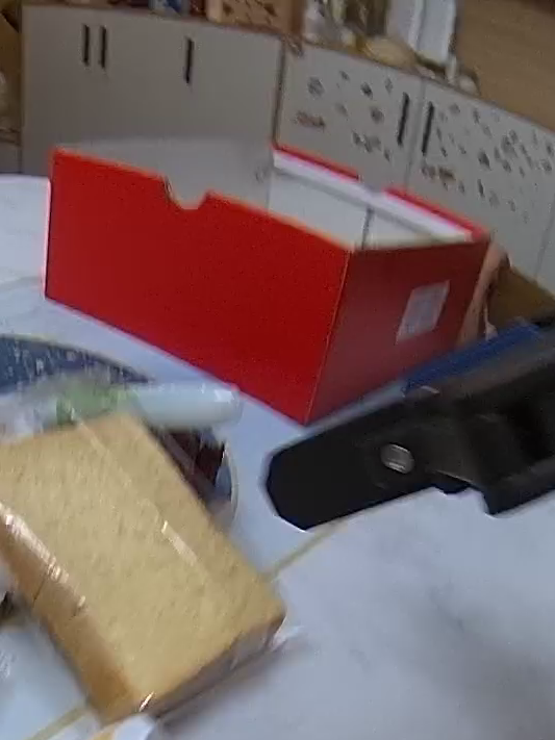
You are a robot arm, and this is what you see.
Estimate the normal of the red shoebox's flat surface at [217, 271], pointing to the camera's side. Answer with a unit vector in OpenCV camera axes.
x=-0.51, y=0.22, z=-0.83
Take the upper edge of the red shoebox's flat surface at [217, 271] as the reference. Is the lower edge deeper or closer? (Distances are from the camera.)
deeper
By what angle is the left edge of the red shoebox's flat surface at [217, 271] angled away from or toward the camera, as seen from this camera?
34 degrees away
